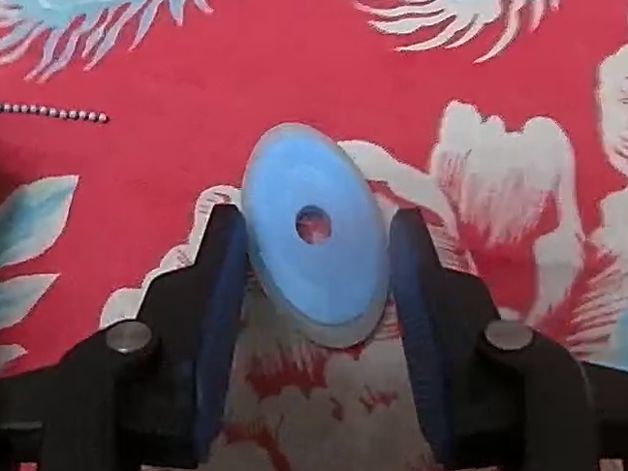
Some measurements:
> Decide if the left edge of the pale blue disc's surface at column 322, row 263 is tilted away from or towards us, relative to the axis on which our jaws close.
Away from us.
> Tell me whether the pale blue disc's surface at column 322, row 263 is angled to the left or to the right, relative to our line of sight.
To the left.
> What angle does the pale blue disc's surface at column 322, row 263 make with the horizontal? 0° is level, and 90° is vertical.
10 degrees.
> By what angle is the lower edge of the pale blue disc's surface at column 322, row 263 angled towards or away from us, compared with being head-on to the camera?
Towards us by 8 degrees.
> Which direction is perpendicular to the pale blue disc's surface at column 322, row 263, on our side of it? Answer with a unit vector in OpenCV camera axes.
[-0.19, -0.17, -0.97]
